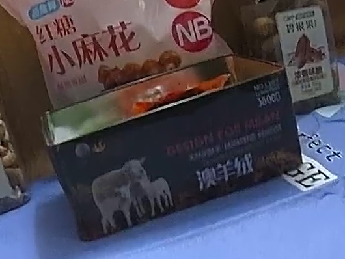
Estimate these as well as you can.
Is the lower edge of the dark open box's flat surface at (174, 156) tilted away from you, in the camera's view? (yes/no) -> Yes.
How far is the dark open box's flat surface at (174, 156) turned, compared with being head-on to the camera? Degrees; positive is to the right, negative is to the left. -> 18
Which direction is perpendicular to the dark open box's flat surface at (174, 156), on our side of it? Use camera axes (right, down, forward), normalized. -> [0.29, 0.22, -0.93]
